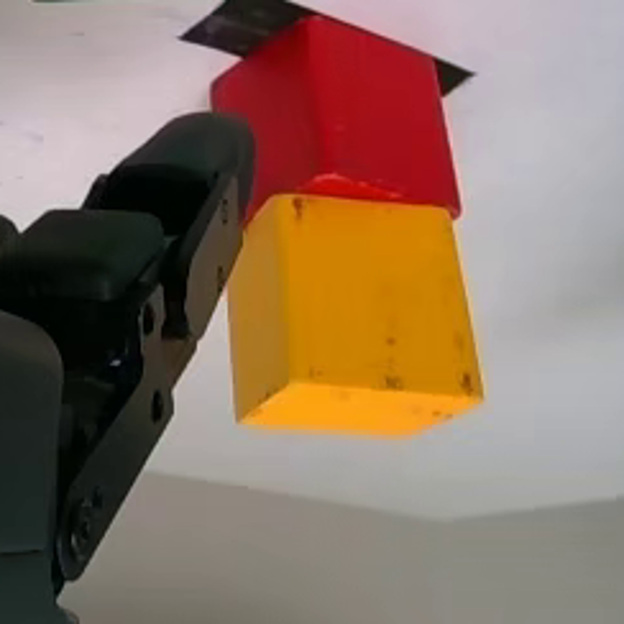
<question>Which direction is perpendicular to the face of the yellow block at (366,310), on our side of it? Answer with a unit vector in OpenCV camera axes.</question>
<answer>x=0.33, y=-0.32, z=-0.88</answer>
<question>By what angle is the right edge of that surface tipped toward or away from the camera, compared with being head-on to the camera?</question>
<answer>away by 23 deg</answer>
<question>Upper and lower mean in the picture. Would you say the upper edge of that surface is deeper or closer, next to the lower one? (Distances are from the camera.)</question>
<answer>deeper</answer>
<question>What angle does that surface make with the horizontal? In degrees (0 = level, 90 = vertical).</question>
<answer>90 deg</answer>
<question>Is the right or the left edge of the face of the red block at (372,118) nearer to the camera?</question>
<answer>left</answer>
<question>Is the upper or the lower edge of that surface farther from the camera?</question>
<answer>upper</answer>
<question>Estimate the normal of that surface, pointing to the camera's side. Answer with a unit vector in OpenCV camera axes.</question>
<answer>x=0.64, y=-0.29, z=-0.71</answer>
